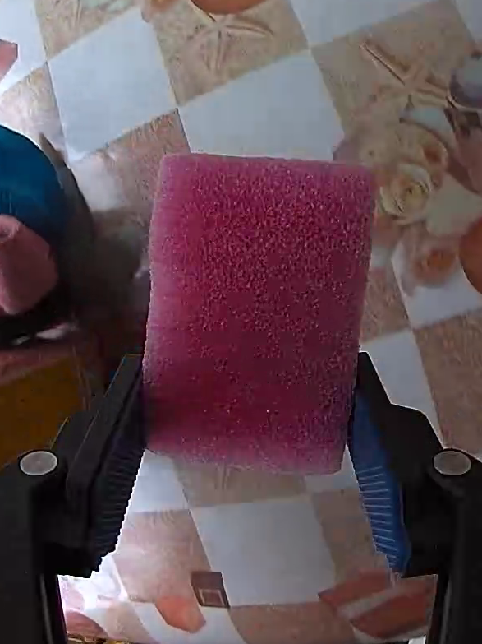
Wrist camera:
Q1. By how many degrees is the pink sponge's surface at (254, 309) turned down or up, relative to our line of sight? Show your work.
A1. Normal (right, down, forward): x=-0.11, y=0.18, z=-0.98
Result: 9 degrees down

